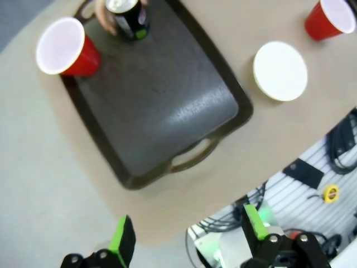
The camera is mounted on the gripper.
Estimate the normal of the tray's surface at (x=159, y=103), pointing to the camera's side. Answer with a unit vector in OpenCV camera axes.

(0.00, 0.05, -1.00)

